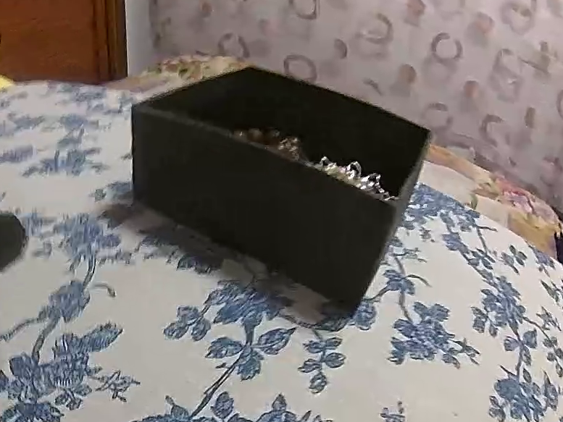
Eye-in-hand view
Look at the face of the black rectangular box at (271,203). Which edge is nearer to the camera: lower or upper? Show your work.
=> Normal (right, down, forward): x=-0.43, y=0.41, z=-0.80
Result: The upper edge.
